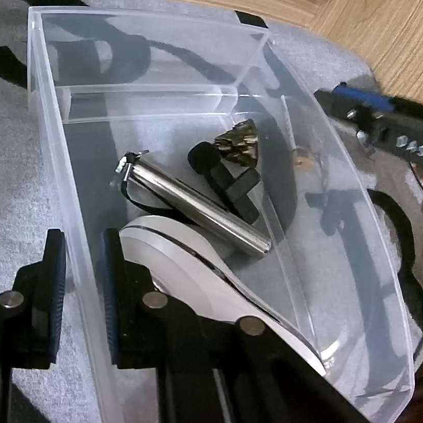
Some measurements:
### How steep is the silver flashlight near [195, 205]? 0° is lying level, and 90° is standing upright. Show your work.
Ends: right [268, 252]; left [120, 158]
Axis, left to right (right, down, forward): [0.81, 0.51, 0.29]
Up: [0.48, -0.38, -0.79]
Result: 2 degrees

